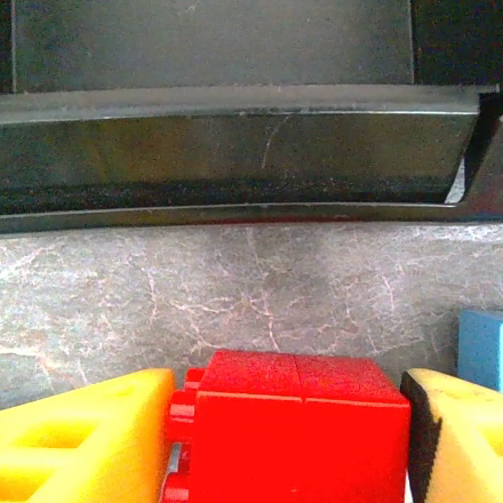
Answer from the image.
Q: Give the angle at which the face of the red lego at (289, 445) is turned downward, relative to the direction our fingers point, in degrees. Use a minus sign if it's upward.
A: -27
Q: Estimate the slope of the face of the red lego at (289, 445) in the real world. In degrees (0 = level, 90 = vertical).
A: 2 degrees.
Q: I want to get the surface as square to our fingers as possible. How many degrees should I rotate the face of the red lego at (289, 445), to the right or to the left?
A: Turn it left by 2 degrees.
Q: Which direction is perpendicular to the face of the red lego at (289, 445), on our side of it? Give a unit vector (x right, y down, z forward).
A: x=-0.04, y=0.02, z=-1.00
